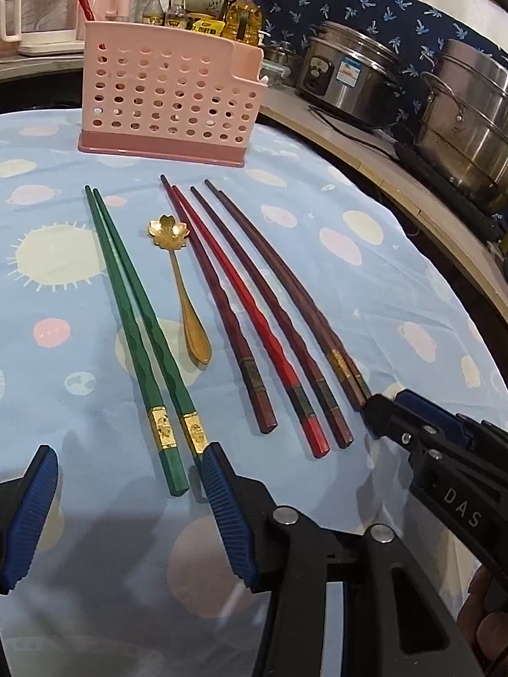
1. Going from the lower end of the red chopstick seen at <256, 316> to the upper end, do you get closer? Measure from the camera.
No
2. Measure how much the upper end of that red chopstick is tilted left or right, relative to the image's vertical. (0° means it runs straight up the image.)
29° left
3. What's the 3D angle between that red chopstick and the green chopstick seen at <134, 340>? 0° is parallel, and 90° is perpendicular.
1°
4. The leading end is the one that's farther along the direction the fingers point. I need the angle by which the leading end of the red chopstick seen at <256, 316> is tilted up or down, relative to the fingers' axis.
42° up
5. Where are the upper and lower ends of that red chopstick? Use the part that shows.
<172, 186> and <324, 455>
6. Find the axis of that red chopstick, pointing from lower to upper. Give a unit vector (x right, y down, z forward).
x=-0.42, y=-0.79, z=0.45
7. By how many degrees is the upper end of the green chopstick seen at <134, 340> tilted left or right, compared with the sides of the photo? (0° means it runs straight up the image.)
17° left
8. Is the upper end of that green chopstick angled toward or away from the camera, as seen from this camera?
Away from the camera
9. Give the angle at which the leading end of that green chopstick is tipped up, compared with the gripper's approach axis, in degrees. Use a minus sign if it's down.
42
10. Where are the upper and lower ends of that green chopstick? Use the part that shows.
<87, 186> and <180, 495>
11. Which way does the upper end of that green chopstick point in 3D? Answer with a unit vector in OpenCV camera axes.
x=-0.41, y=-0.79, z=0.46
